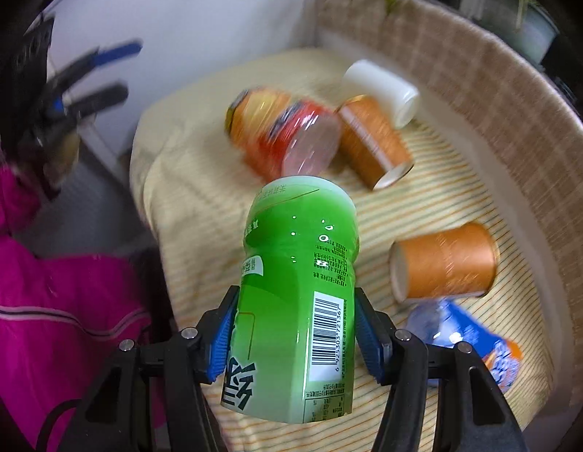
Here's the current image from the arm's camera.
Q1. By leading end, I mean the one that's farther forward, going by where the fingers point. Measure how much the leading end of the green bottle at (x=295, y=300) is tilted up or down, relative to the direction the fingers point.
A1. Up by 45°.

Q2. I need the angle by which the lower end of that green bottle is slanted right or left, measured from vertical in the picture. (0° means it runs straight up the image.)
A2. Left by 5°.

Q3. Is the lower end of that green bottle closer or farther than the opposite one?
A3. Closer.

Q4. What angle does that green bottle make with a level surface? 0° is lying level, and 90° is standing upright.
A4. 5°.

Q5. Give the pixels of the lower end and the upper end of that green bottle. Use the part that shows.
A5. (x=283, y=422) and (x=304, y=176)

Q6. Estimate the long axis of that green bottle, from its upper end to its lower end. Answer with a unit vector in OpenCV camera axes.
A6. [-0.09, 0.85, -0.52]

